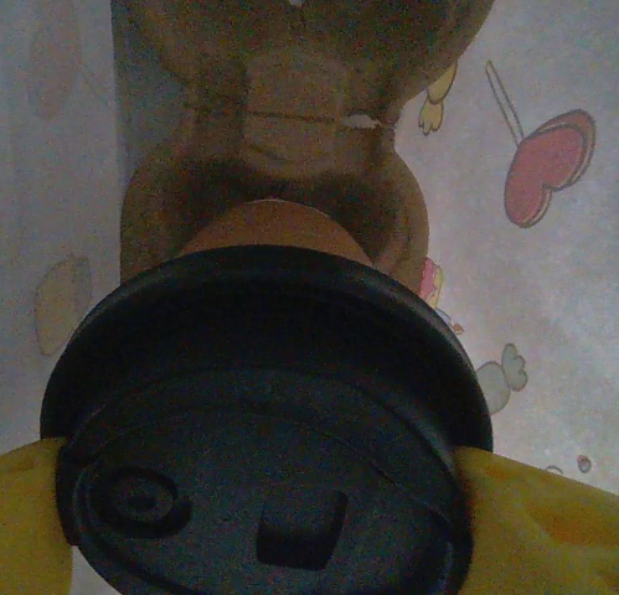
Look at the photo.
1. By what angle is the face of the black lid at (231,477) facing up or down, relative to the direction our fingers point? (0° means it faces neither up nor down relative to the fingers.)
Down by 1 degree
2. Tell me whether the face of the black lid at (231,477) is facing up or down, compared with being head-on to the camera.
Down
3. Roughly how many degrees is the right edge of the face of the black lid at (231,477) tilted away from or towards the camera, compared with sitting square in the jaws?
Towards the camera by 3 degrees
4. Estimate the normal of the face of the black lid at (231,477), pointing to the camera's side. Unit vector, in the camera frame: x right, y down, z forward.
x=0.02, y=0.48, z=-0.88
